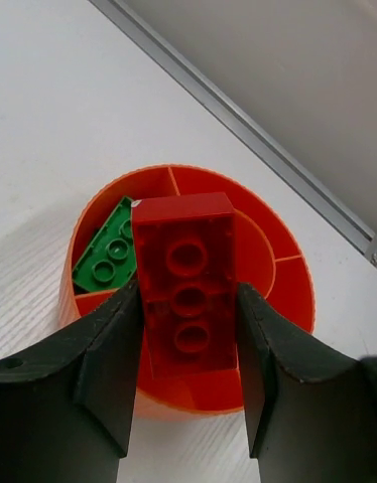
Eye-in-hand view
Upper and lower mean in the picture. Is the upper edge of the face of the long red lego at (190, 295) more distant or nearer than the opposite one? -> nearer
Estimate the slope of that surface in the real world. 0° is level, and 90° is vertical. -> 53°
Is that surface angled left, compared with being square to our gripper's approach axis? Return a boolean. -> false
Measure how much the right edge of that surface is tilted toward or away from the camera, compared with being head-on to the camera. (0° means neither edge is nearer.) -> away by 7°
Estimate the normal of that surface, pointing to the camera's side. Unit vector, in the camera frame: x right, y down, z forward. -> (0.10, 0.40, -0.91)
